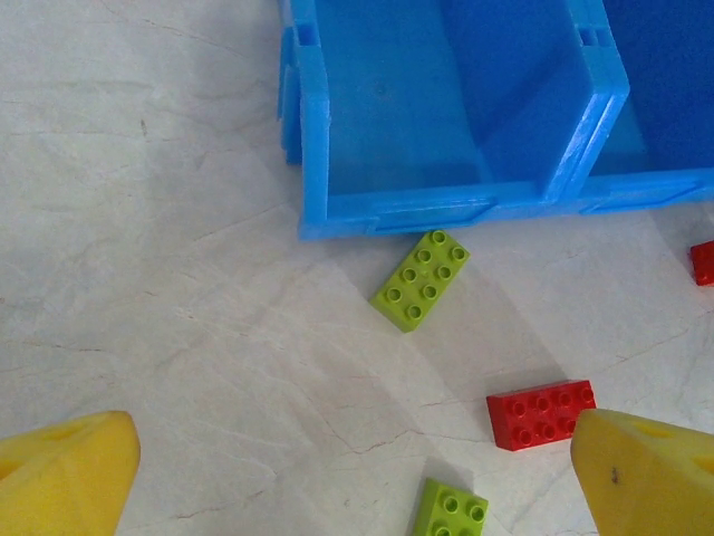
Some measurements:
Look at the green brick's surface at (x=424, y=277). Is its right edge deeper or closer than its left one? Deeper.
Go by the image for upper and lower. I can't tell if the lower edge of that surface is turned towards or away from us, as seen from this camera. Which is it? Towards.
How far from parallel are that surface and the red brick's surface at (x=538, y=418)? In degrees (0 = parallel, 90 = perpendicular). 2 degrees.
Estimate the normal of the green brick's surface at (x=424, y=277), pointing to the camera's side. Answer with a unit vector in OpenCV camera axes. (0.16, -0.25, -0.96)
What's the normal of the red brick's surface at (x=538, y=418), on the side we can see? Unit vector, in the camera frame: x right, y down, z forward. (0.17, -0.27, -0.95)
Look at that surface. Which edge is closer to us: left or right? Left.
